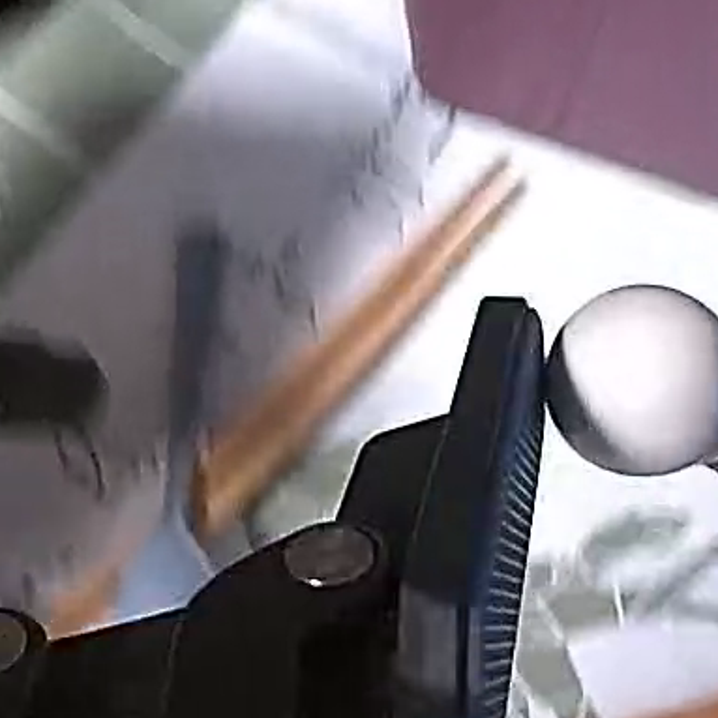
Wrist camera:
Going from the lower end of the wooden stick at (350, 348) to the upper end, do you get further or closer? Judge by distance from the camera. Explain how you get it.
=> Ends: upper (513, 166); lower (188, 529)
Axis, lower to upper (right, down, forward): [0.64, -0.72, 0.25]
Result: further
